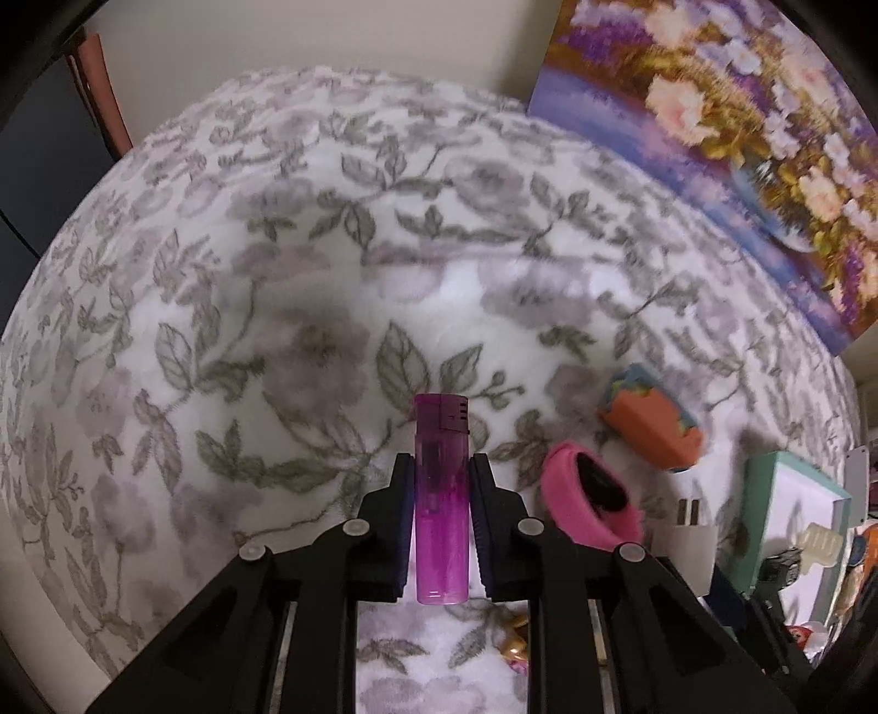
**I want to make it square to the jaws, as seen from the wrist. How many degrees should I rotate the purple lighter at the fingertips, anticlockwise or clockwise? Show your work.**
Ends: upper (445,393); lower (439,604)
Axis, lower to upper (right, down, forward): (0.02, -0.95, 0.31)
Fingers: (-0.01, -0.21, 0.98)
Result: turn it anticlockwise by 1°

